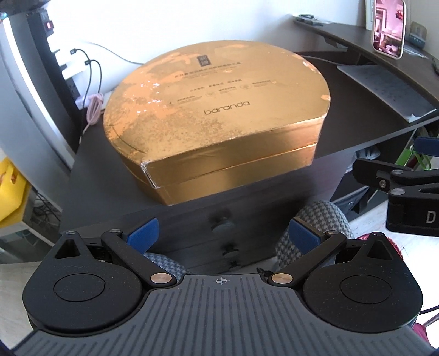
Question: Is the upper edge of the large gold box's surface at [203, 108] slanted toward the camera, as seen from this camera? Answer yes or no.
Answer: no

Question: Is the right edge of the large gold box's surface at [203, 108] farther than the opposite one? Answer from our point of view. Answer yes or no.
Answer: no

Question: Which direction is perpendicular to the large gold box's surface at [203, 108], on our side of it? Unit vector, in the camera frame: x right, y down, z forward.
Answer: (-0.11, -0.53, -0.84)

